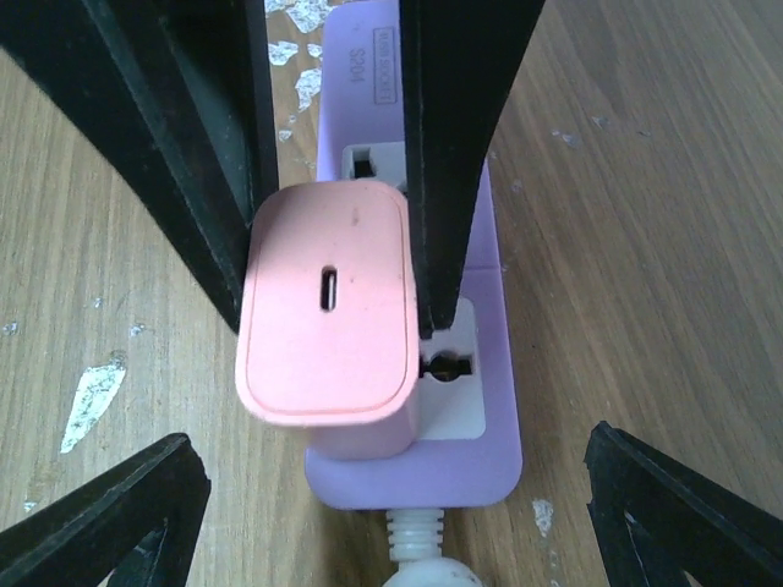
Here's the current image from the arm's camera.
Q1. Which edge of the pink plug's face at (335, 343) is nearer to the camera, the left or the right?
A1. The right edge.

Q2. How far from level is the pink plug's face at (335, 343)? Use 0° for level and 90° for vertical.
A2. 3°.

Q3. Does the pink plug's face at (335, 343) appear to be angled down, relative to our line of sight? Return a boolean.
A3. False

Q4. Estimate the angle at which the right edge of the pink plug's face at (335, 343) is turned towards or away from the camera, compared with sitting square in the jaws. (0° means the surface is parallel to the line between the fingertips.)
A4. 3° towards the camera.

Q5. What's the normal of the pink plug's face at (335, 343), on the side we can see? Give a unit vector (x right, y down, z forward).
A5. [-0.07, -0.41, -0.91]

